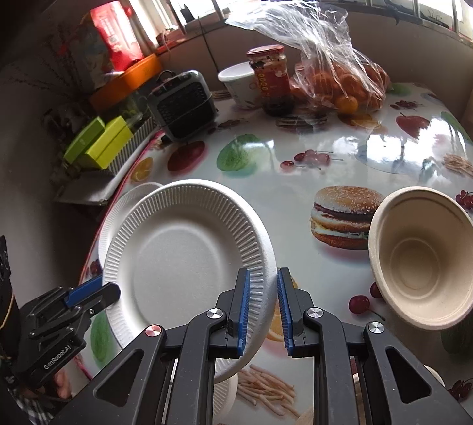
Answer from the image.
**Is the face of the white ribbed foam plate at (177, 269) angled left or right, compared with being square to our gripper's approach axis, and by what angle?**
17° left.

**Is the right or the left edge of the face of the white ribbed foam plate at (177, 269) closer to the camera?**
Right.

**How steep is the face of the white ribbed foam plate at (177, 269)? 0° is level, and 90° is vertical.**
9°.

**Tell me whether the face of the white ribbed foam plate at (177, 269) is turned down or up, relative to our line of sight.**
Up.

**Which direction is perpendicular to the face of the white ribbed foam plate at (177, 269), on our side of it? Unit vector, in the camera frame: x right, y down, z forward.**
[-0.35, -0.39, -0.85]

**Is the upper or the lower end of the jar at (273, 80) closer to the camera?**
Upper.

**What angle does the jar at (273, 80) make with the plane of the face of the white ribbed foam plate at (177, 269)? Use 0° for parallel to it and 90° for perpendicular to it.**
79°.

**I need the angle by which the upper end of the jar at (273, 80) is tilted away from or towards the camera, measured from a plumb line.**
2° away.

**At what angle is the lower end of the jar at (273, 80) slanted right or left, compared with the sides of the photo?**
12° right.

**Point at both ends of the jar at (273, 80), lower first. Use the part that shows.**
(280, 116) and (265, 45)

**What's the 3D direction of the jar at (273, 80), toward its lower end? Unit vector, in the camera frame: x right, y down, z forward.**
[0.30, 0.56, 0.77]

